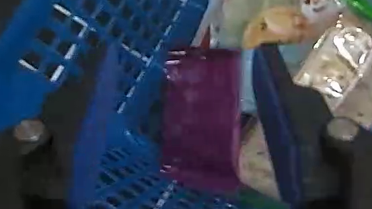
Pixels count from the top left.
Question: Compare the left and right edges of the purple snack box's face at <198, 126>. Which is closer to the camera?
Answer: Right.

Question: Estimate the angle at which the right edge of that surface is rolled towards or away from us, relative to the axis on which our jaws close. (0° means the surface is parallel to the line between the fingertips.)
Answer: 25 degrees towards.

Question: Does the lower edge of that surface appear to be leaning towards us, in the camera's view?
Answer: No.

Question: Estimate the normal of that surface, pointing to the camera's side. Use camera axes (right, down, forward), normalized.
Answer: [-0.42, 0.20, -0.89]

